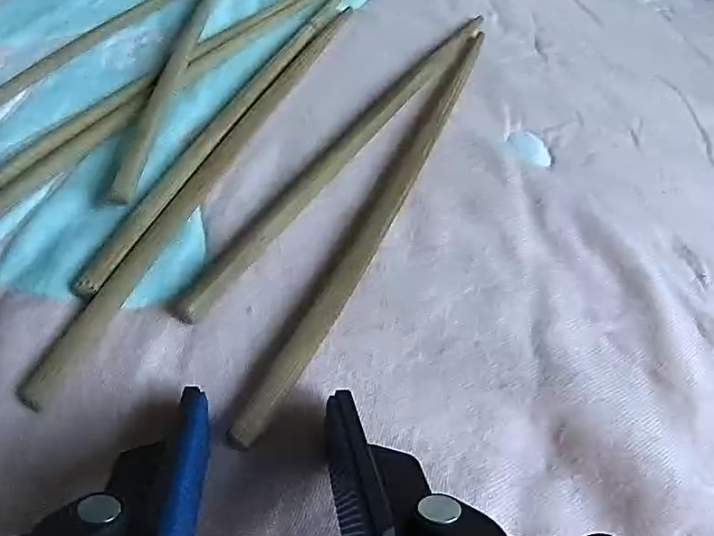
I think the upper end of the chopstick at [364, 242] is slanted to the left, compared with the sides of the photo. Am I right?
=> No
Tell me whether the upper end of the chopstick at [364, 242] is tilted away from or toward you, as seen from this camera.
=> Away
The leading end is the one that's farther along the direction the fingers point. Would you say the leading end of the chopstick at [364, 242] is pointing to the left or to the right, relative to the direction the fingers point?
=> Right
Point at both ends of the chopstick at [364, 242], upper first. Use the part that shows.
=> [482, 34] and [236, 445]
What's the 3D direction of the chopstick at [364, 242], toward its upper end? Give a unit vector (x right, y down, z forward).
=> [0.40, -0.67, 0.62]
